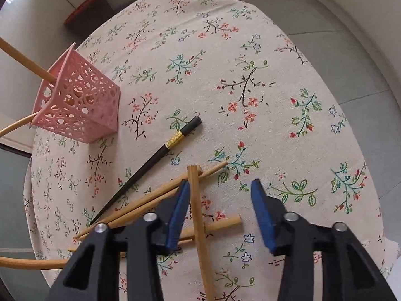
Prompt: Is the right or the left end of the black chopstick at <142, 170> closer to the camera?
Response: Right

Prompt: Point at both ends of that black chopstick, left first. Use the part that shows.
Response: <90, 225> and <199, 117>

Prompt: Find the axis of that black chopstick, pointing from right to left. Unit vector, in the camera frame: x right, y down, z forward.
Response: (-0.75, 0.65, 0.12)

